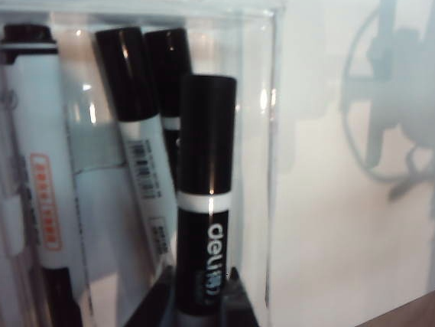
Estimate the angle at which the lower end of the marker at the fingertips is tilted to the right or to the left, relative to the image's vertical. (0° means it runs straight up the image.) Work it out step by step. Ends: lower x=196, y=324; upper x=210, y=75
Result: 3 degrees left.
